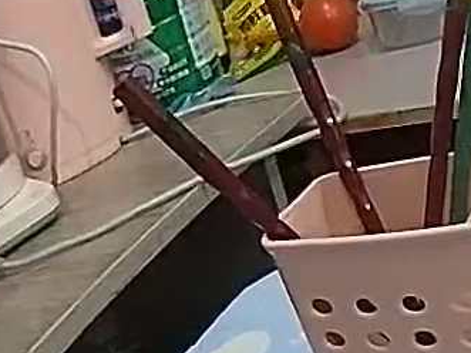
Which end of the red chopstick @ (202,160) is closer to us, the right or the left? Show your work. Ends: right (292,243); left (114,77)
Axis, left to right (right, down, forward): (0.72, 0.65, 0.24)
Result: Left
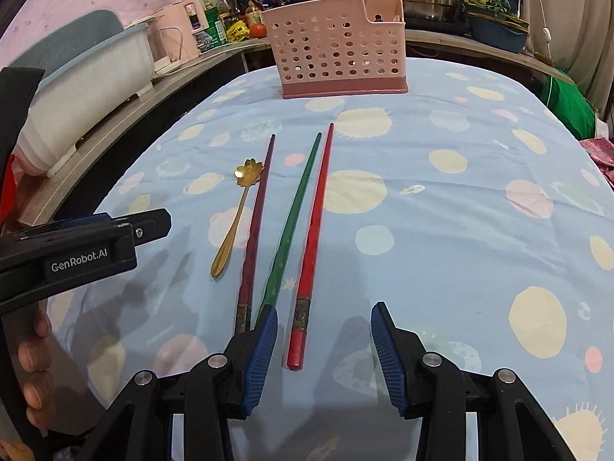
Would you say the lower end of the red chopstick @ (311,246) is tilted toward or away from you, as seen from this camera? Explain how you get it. Ends: lower (293,370); upper (331,123)
Axis, upper to lower (right, down, forward): (-0.14, 0.76, -0.63)
Result: Toward
